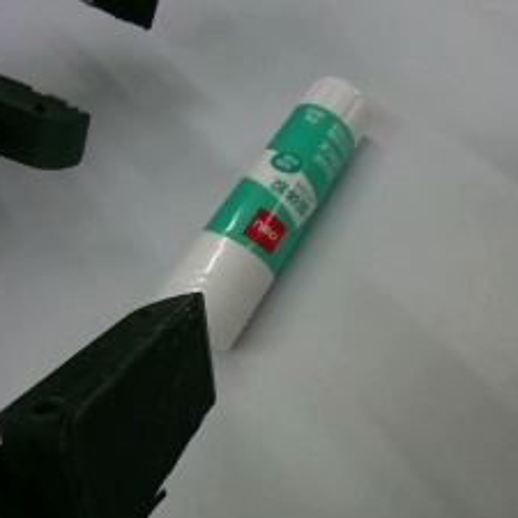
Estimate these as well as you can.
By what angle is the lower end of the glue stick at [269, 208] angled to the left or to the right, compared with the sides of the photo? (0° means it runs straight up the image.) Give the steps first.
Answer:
Ends: lower [185, 332]; upper [353, 87]
Result: 34 deg left
